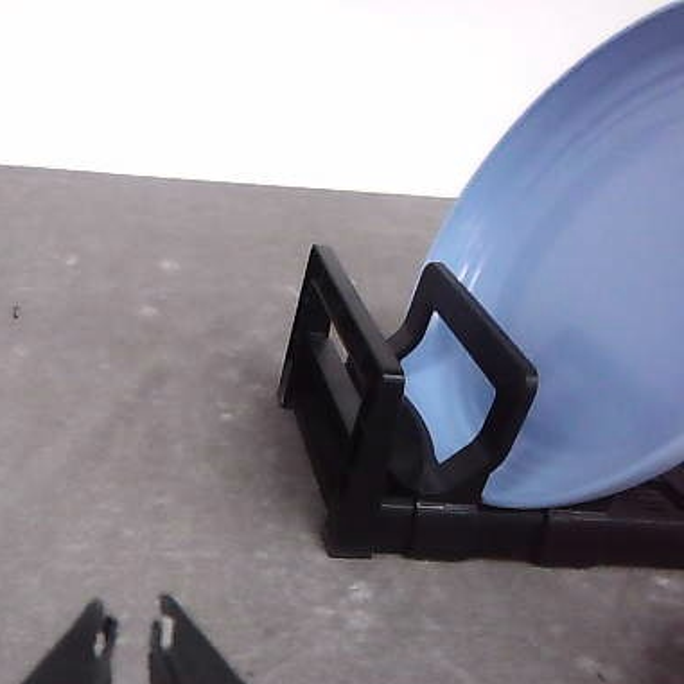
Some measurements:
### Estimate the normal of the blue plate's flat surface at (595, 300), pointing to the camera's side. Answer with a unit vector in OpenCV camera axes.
(-0.83, -0.35, -0.44)

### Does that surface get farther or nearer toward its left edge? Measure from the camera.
Farther.

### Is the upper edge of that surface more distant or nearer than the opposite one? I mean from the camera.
More distant.

